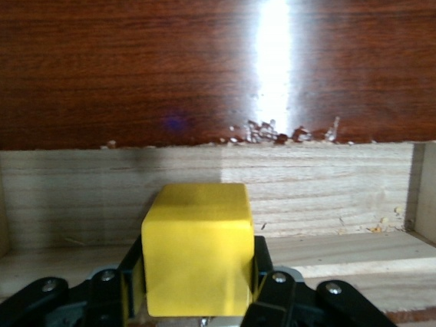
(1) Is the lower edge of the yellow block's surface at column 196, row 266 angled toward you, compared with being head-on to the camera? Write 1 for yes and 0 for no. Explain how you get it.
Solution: Normal (right, down, forward): (-0.02, 0.21, -0.98)
Result: 0
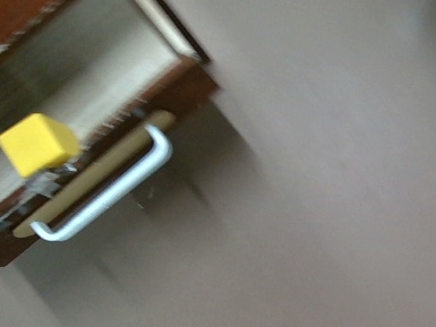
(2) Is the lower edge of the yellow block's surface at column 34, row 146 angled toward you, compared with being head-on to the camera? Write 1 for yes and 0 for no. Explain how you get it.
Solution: Normal (right, down, forward): (-0.39, -0.23, -0.89)
Result: 1
